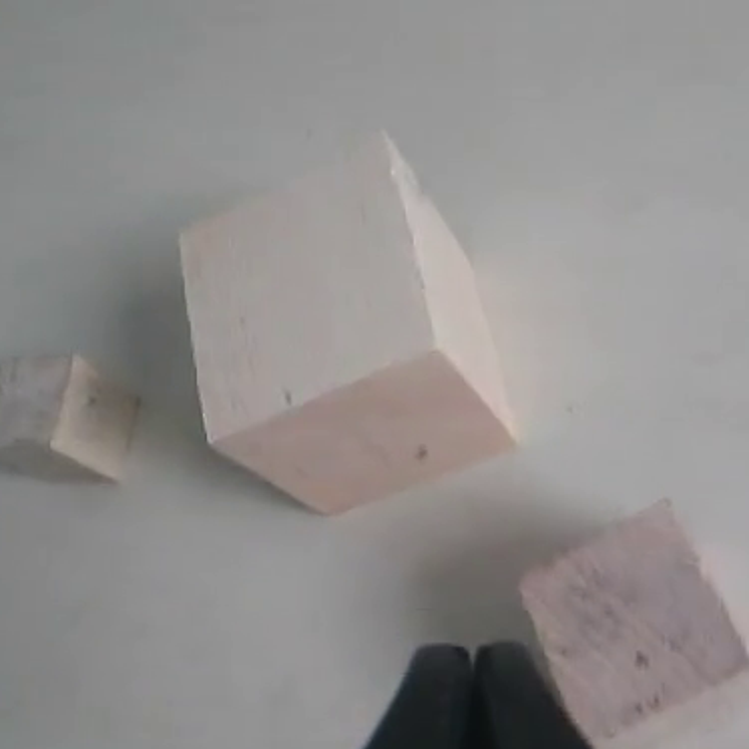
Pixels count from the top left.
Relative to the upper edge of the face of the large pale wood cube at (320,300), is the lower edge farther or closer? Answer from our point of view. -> Closer.
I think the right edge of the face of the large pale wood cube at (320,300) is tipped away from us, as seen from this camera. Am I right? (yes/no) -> No.
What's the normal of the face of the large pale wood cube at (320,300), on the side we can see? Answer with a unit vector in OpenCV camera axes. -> (-0.42, -0.42, -0.81)
